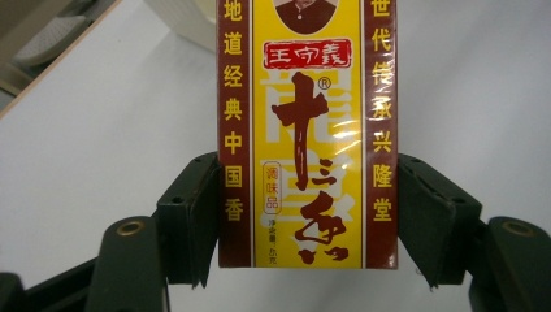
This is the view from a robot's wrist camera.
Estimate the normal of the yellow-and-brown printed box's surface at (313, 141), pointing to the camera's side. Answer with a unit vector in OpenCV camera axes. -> x=-0.06, y=0.03, z=-1.00
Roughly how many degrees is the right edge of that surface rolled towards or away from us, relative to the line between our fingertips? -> towards us by 3 degrees
